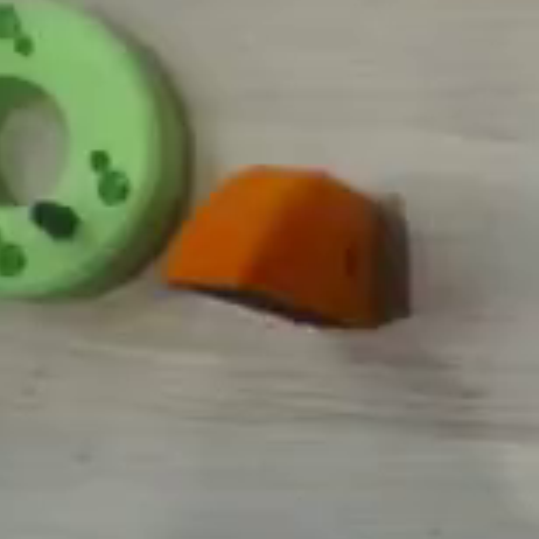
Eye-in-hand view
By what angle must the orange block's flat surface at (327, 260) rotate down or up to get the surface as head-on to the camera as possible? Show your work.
Normal (right, down, forward): x=0.91, y=0.00, z=-0.42
Result: turn it 1° up

